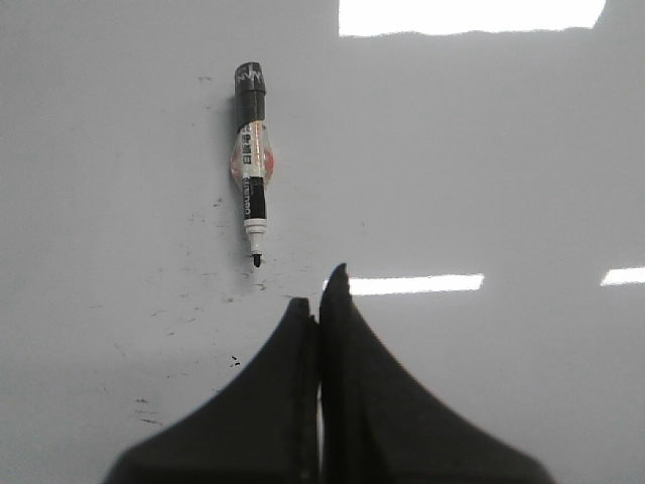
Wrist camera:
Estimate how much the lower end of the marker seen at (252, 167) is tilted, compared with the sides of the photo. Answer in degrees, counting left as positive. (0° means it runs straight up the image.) -3
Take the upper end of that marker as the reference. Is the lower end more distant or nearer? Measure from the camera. nearer
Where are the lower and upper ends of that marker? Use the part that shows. (256, 266) and (247, 62)
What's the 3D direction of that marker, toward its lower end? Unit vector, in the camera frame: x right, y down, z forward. x=0.07, y=0.99, z=-0.14
